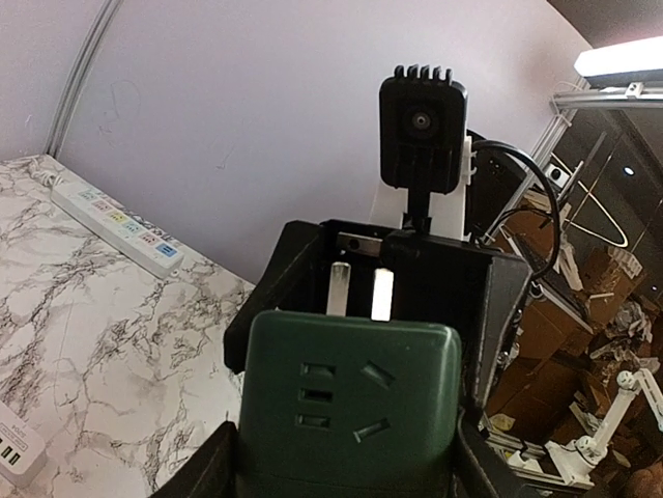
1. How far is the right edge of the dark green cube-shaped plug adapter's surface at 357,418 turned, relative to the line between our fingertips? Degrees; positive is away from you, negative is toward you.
-4
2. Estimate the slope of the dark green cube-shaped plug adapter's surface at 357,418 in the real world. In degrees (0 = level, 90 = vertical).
61 degrees
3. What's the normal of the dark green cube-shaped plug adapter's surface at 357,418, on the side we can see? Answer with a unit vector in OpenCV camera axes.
x=-0.10, y=-0.33, z=-0.94
